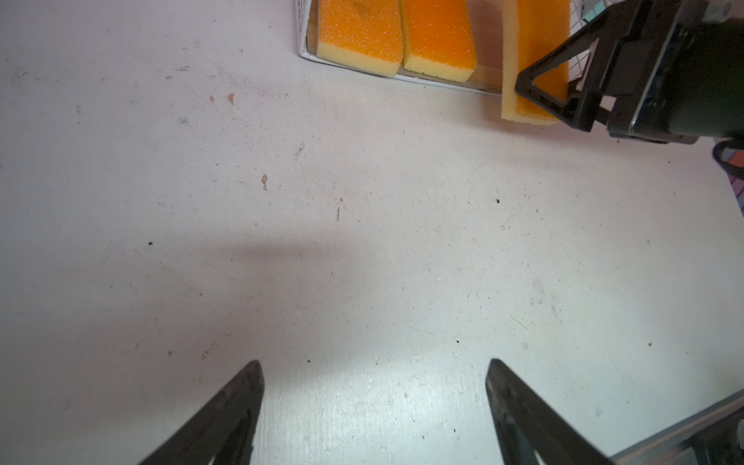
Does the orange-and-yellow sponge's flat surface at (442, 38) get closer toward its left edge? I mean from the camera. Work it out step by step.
Normal (right, down, forward): x=0.35, y=-0.19, z=-0.92
Result: Yes.

